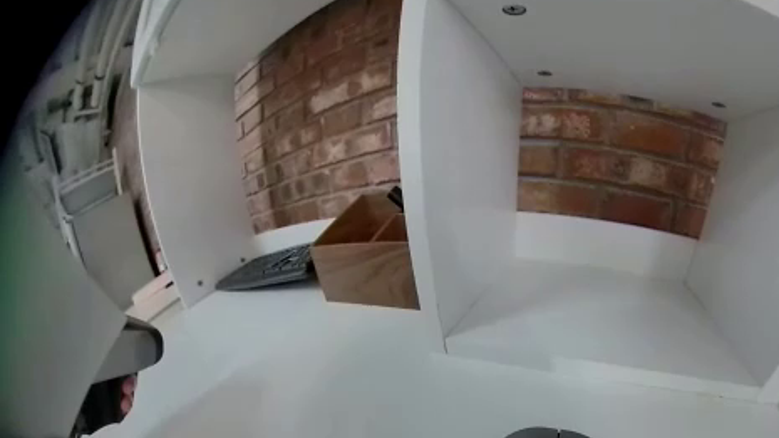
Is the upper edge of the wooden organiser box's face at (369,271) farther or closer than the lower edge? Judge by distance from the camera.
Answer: Closer
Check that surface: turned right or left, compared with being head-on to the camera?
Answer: Left
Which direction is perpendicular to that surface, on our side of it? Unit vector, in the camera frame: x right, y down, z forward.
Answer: x=-0.61, y=0.18, z=-0.78
